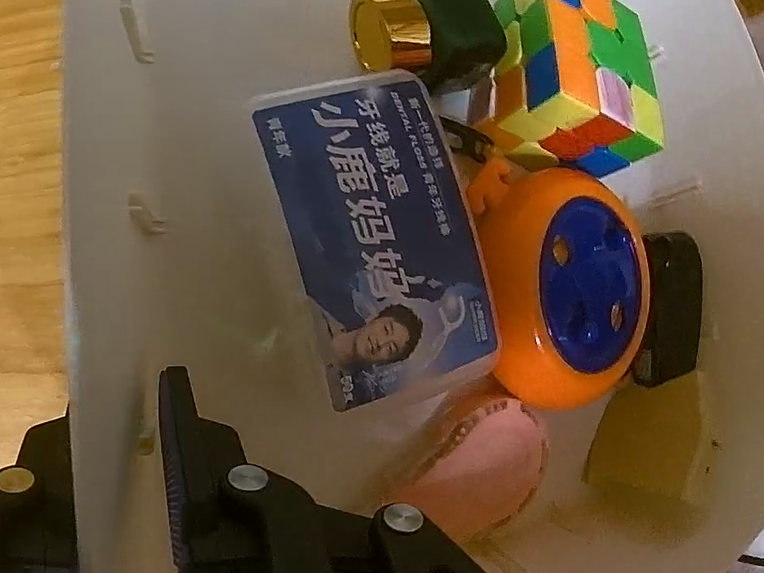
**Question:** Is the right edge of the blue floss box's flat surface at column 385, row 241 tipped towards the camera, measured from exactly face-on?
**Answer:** no

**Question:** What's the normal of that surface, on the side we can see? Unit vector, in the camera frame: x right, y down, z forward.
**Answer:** (0.38, -0.05, -0.92)

